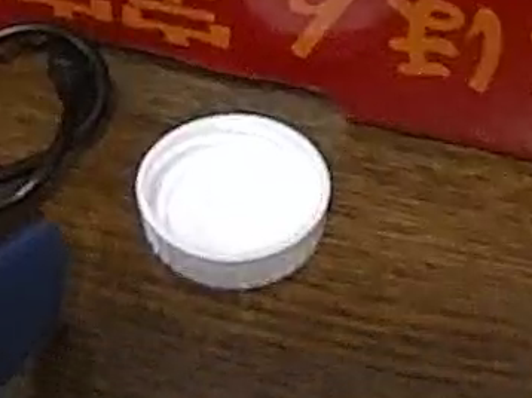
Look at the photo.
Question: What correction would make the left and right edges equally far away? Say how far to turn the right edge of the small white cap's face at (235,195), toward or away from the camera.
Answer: turn it 8° away from the camera

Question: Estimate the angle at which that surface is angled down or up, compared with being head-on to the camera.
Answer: 37° up

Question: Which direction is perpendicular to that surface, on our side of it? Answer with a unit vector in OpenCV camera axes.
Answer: x=-0.10, y=-0.59, z=-0.80

